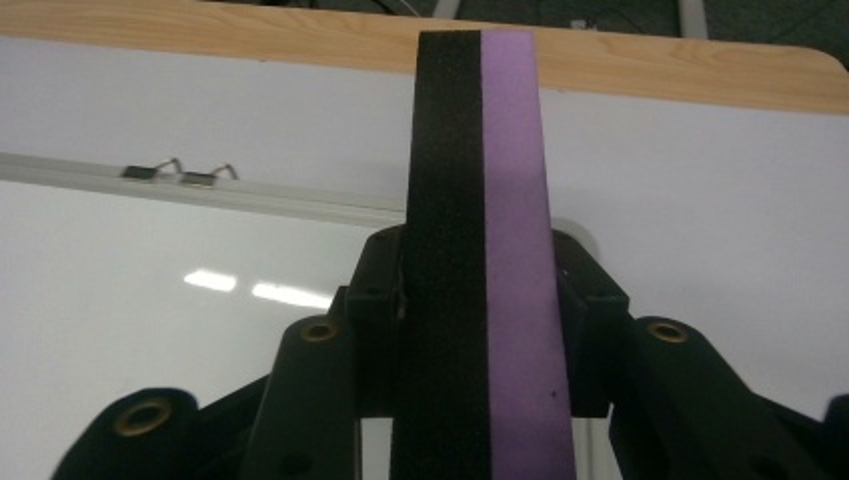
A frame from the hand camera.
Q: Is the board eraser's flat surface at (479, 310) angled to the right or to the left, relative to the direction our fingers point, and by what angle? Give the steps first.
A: Normal (right, down, forward): (-0.03, -0.45, -0.89)
Fingers: (-0.01, -0.31, 0.95)
Result: Left by 3 degrees.
